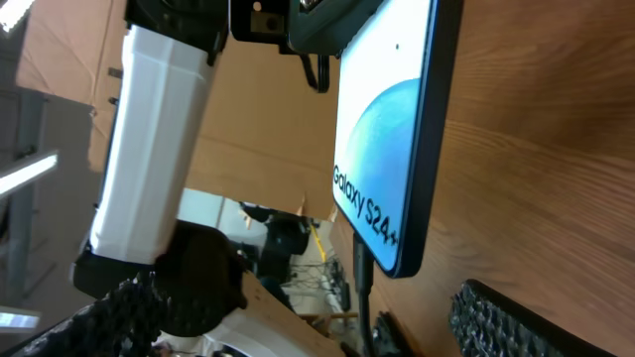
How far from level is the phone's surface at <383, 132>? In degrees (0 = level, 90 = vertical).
13°
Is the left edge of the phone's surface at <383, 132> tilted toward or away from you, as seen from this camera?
away
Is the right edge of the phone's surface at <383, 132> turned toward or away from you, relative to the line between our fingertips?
toward
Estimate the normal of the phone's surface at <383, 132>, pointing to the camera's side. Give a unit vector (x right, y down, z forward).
(-0.97, -0.01, -0.24)
